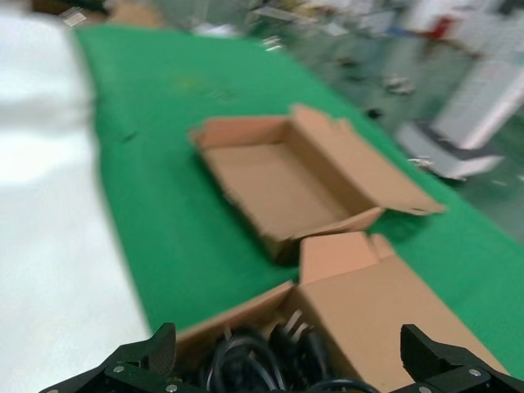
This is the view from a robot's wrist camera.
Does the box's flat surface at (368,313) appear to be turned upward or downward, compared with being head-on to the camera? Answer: up
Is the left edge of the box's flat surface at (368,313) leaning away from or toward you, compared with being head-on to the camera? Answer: toward
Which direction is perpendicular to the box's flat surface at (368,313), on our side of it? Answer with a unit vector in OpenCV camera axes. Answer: [0.46, -0.73, -0.51]
